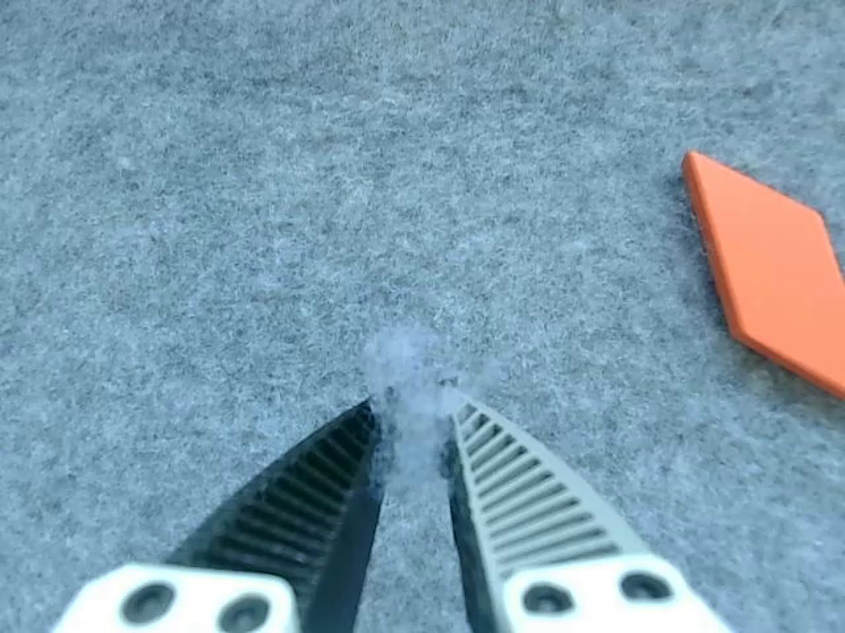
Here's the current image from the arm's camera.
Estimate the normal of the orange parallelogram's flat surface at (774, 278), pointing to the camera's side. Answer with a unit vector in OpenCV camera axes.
x=-0.17, y=-0.16, z=-0.97

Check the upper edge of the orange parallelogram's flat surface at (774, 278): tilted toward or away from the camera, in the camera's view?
Away

